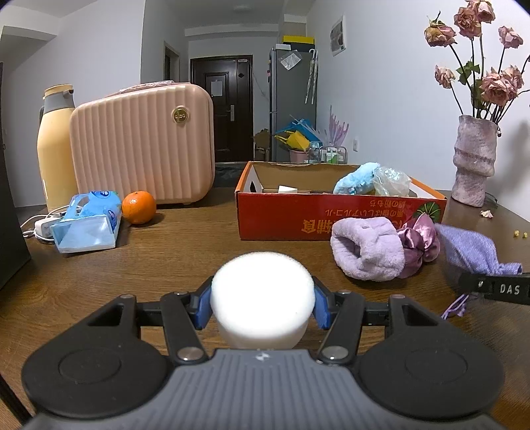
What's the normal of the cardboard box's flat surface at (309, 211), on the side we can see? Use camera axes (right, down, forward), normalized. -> x=-0.02, y=0.43, z=-0.90
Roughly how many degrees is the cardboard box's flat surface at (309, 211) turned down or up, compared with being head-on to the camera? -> down by 25 degrees
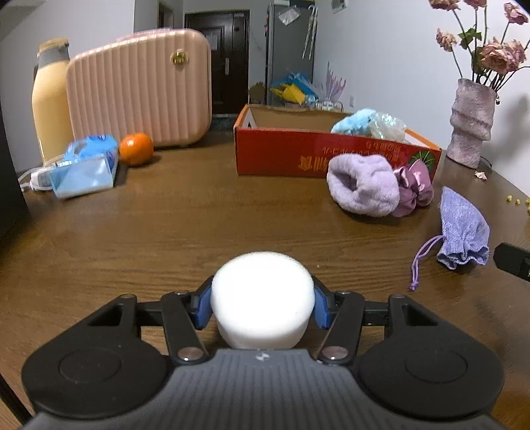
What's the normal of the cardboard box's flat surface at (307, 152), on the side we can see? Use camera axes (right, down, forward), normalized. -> x=0.00, y=0.59, z=-0.81
